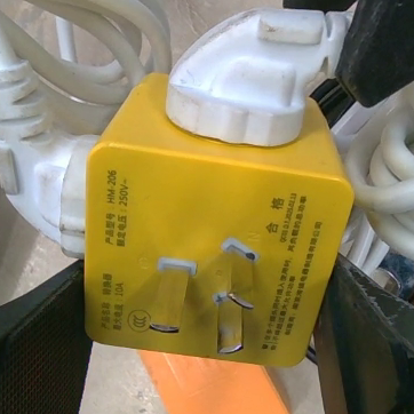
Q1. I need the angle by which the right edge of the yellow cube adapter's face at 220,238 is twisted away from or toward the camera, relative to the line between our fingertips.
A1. toward the camera by 1 deg

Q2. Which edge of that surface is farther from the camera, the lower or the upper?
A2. the lower edge

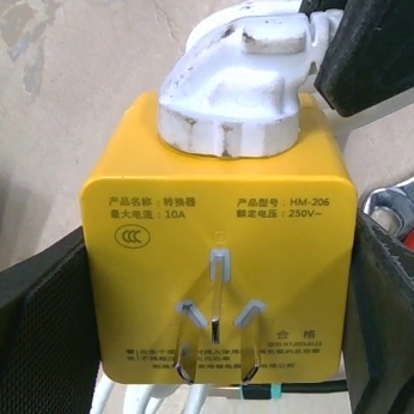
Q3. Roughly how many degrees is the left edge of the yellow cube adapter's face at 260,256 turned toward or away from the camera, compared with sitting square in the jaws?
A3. toward the camera by 2 deg

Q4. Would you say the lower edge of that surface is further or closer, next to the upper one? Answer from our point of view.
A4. further

